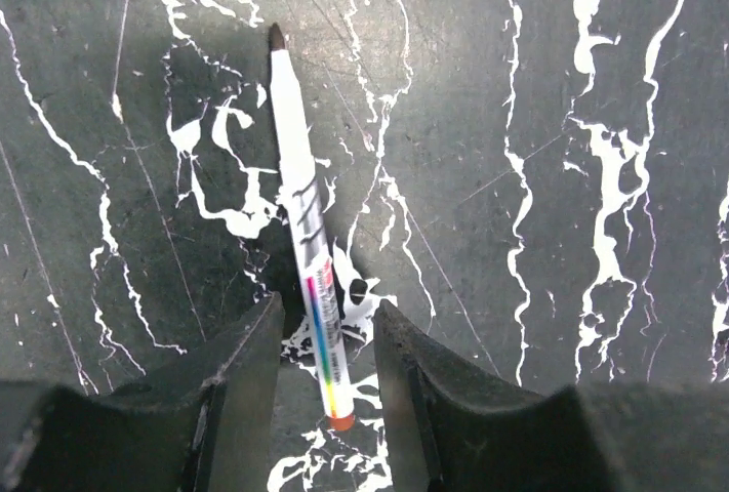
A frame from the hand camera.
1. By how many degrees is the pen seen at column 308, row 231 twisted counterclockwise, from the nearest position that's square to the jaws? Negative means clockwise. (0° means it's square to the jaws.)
10
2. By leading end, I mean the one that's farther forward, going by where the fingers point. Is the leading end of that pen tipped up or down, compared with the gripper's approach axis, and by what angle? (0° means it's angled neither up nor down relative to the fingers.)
Up by 58°.
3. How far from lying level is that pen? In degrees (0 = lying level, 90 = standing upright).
4°.
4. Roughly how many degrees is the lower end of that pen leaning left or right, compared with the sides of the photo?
Right by 10°.
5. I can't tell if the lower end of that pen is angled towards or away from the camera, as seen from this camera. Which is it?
Away from the camera.
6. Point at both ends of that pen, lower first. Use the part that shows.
column 342, row 430 and column 272, row 24
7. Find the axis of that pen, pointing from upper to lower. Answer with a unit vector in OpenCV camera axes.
(0.13, 0.95, 0.30)
